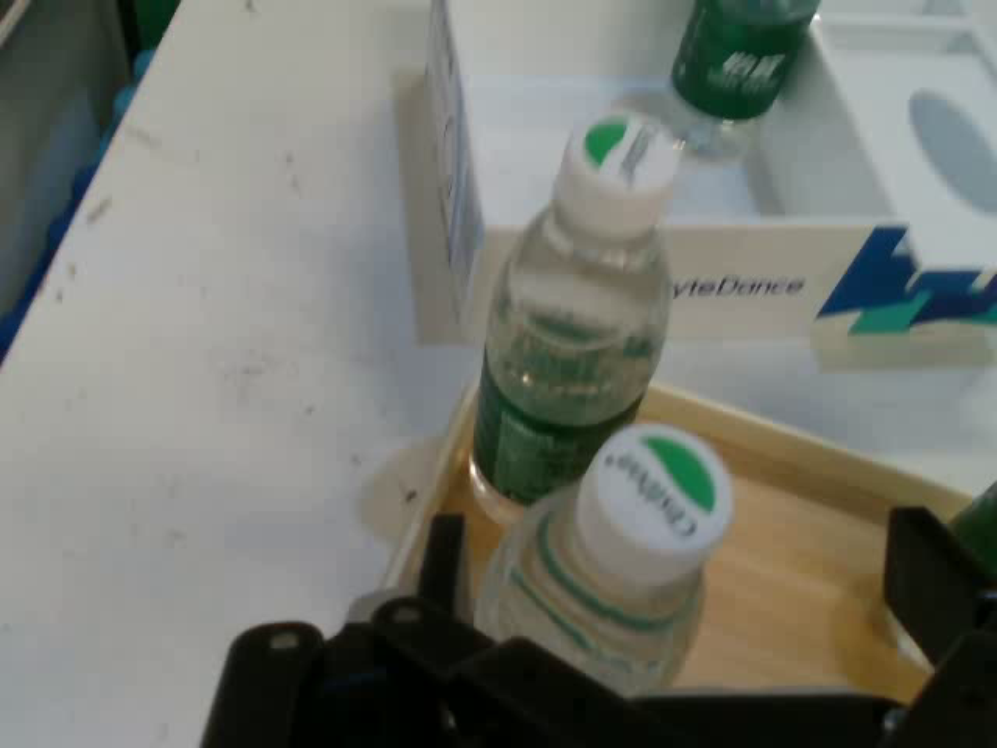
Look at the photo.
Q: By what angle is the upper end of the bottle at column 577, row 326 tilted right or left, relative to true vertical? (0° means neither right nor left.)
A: 2 degrees right
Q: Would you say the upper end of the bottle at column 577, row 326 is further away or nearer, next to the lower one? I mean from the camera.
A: nearer
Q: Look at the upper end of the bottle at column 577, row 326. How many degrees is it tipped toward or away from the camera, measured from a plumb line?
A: 9 degrees away
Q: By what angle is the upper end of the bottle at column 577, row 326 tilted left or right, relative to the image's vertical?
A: 19 degrees right
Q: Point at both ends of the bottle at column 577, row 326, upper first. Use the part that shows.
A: column 649, row 118 and column 508, row 525
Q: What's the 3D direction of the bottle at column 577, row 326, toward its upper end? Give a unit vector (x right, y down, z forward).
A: [0.19, -0.68, -0.71]
